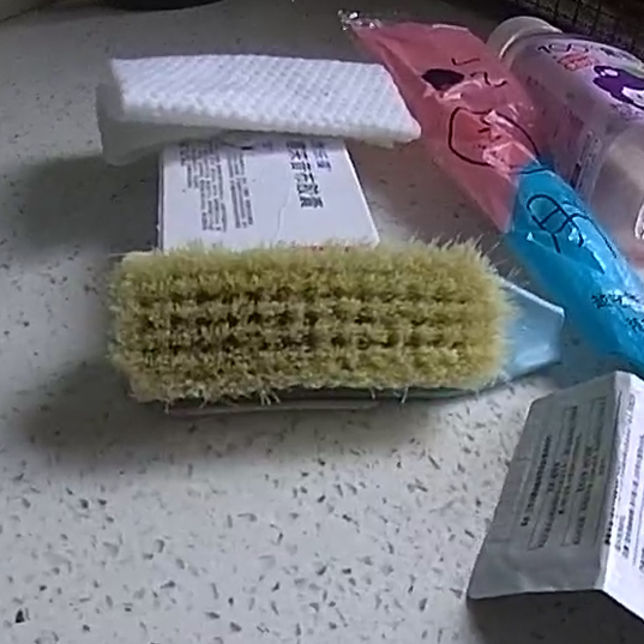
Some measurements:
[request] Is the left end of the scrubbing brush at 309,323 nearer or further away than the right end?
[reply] nearer
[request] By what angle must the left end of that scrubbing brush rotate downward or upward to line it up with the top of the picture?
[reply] turn it upward by 3°
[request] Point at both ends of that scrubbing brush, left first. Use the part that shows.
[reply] 110,341 and 509,322
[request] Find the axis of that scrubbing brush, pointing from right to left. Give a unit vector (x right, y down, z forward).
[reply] (-0.98, 0.05, -0.19)
